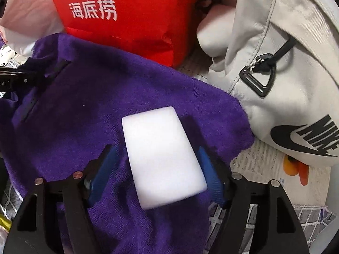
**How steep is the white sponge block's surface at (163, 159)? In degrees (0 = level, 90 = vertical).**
6°

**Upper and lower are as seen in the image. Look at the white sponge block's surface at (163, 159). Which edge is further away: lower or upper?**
upper

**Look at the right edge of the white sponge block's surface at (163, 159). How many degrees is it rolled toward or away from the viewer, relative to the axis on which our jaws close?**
toward by 4°

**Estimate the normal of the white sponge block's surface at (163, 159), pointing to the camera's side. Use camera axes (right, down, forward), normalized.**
x=0.00, y=-0.43, z=-0.90

